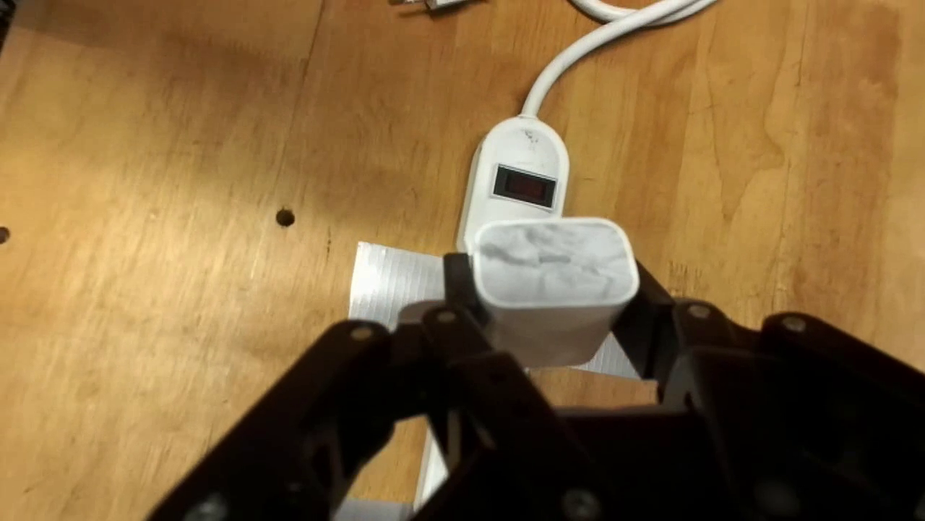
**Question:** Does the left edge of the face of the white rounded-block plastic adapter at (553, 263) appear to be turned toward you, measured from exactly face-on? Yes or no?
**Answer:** yes

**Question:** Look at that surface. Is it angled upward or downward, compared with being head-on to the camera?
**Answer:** up

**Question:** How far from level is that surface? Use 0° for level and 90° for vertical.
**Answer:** 24°

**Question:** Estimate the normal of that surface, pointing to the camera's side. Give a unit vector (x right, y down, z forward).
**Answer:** x=0.07, y=-0.50, z=-0.86

